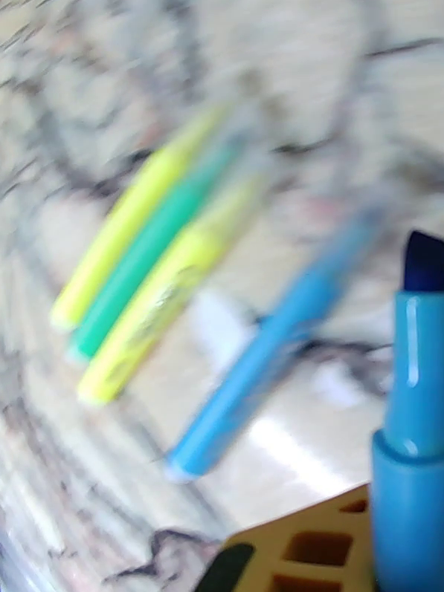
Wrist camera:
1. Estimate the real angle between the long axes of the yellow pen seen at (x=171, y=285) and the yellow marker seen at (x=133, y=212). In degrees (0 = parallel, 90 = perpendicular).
1 degree
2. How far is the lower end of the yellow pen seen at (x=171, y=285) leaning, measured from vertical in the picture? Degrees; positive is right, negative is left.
-38
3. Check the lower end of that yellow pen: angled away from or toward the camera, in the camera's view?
away
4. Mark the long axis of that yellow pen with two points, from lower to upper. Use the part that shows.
(x=86, y=404) and (x=269, y=168)
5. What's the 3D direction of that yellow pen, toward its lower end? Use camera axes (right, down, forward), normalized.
(-0.62, 0.70, 0.37)
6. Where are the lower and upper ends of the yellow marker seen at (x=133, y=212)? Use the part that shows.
(x=57, y=328) and (x=223, y=101)
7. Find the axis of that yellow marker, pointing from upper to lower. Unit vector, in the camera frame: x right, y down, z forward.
(-0.62, 0.68, 0.39)
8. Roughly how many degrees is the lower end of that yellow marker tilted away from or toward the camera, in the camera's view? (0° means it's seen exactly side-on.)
25 degrees away
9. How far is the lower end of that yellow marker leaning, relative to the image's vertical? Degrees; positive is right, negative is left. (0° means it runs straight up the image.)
-36
